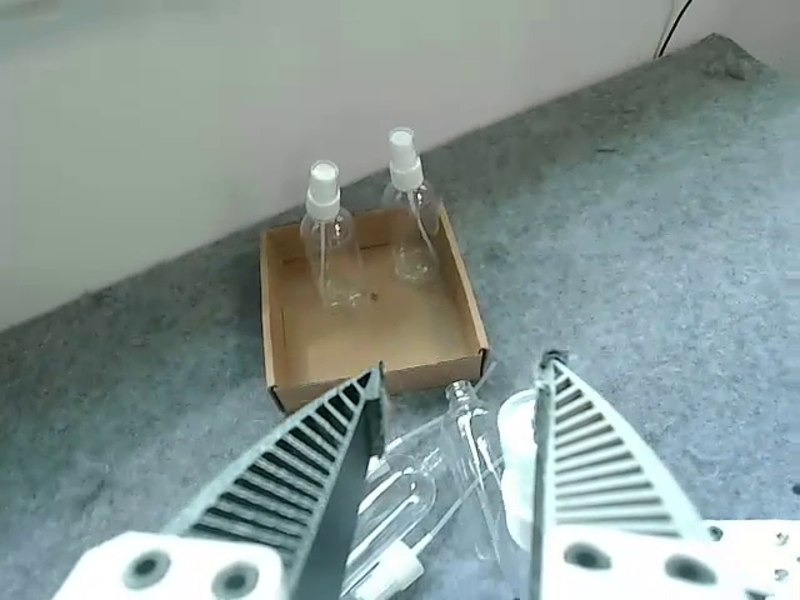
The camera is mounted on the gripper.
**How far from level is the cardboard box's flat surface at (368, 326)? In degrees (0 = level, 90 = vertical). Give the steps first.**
Normal (right, down, forward): (-0.07, -0.55, -0.83)
Up: (-0.08, -0.55, -0.83)
Result: 1°

